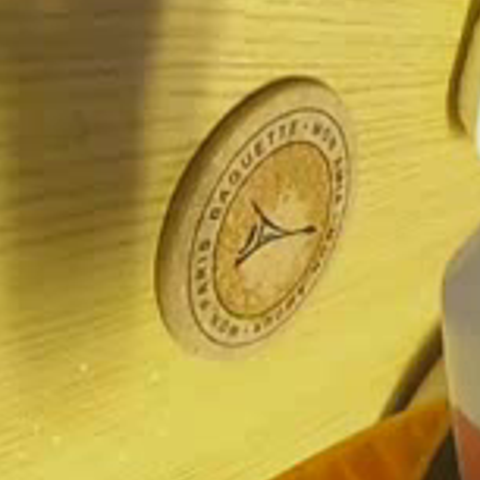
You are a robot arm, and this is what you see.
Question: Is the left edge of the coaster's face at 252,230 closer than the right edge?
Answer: Yes

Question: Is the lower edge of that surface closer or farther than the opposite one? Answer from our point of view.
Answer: Farther

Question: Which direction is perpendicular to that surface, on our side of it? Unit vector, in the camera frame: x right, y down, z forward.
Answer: x=0.78, y=0.30, z=-0.54

